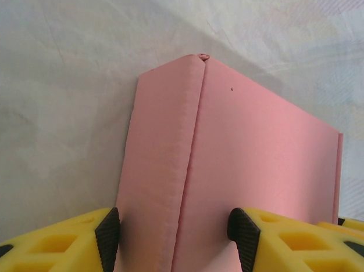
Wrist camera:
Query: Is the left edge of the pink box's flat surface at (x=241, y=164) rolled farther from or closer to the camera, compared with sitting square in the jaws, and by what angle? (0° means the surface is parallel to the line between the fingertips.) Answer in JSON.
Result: {"direction": "closer", "degrees": 37}
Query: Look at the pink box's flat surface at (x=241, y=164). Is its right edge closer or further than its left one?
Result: Further
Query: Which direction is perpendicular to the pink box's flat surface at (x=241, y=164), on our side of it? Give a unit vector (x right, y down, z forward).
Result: x=0.62, y=0.04, z=-0.78
